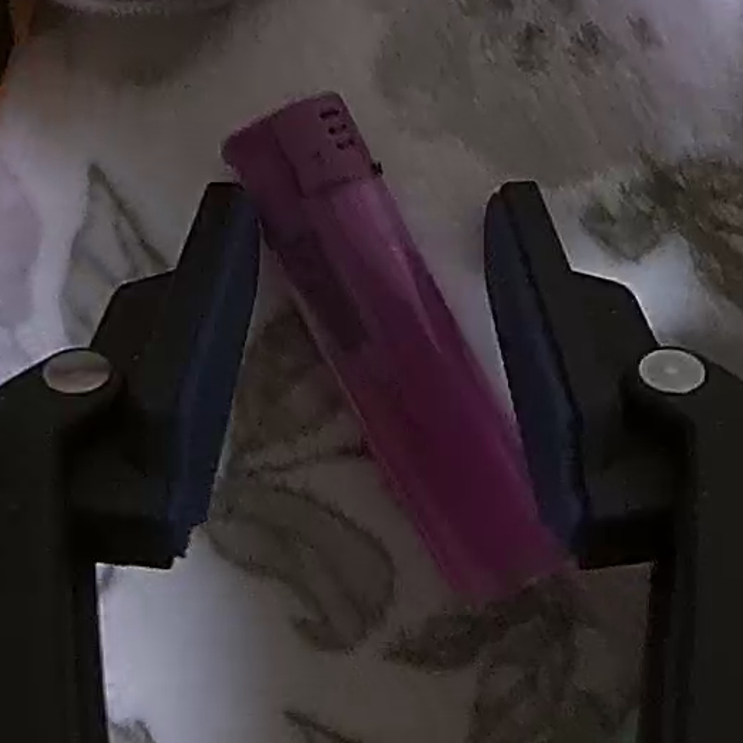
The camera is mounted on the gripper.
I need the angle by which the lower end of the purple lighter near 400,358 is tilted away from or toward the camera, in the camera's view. 7° away
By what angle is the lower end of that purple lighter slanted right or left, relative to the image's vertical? 27° right
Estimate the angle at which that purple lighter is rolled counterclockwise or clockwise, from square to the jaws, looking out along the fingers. 30° counterclockwise
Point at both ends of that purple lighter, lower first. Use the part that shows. 528,600 and 279,108
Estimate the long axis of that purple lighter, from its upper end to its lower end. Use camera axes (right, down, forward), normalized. (0.43, 0.89, 0.10)
